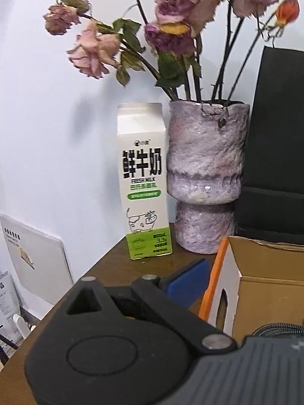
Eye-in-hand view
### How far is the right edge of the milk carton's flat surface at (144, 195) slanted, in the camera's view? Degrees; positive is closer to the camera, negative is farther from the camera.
-6

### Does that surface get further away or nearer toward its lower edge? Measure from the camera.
further away

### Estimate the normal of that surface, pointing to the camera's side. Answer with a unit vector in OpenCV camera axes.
[0.13, 0.36, -0.92]

